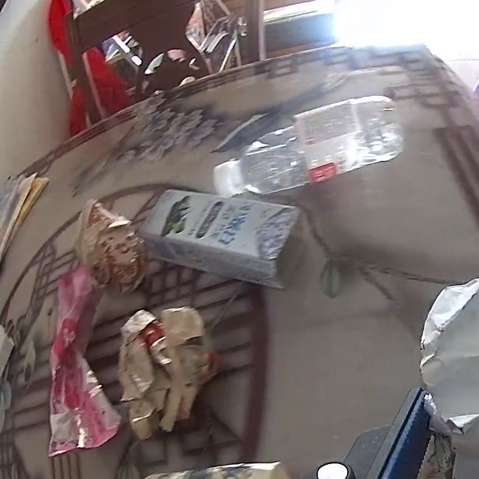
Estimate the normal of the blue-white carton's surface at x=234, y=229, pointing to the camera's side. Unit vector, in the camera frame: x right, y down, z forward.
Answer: (-0.35, -0.61, -0.72)
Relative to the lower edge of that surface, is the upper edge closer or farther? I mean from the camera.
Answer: farther
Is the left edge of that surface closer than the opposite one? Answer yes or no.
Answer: no
